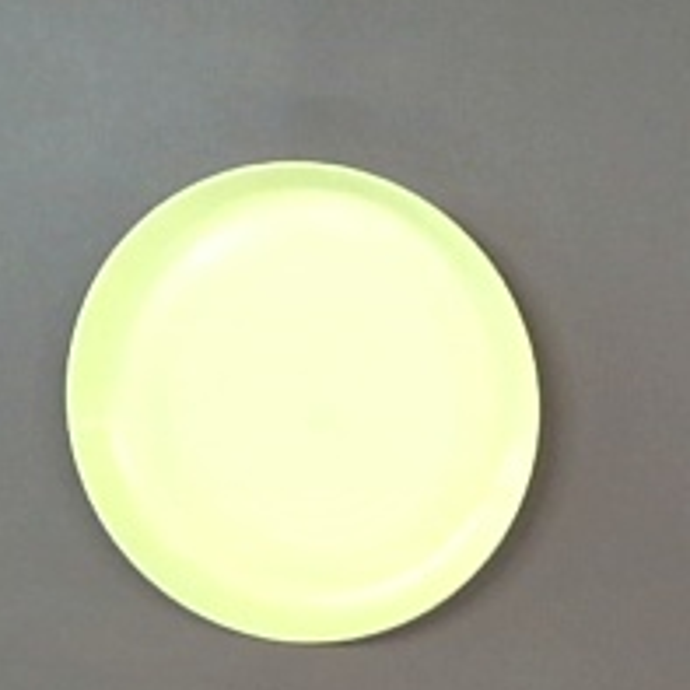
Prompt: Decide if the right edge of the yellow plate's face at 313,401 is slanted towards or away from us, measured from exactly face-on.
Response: towards us

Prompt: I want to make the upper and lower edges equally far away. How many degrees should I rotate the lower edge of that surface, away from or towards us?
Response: turn it towards us by 2 degrees

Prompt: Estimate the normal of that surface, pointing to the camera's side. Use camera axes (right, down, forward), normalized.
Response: [-0.17, 0.00, -0.98]

